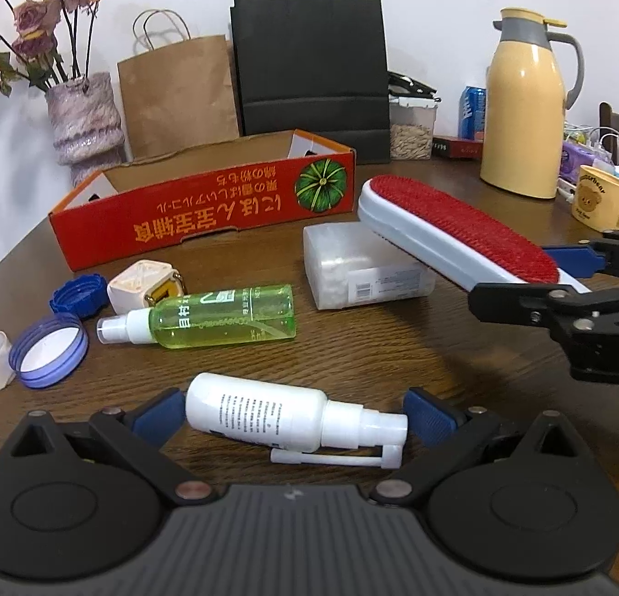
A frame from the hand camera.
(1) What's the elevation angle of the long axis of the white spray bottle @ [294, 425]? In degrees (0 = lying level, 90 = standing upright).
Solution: 13 degrees.
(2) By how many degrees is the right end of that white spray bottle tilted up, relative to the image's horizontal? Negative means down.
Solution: -15
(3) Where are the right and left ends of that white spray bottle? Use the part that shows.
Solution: [404, 450] and [186, 391]
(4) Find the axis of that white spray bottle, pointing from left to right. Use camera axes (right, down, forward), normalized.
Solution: x=0.97, y=0.25, z=-0.04
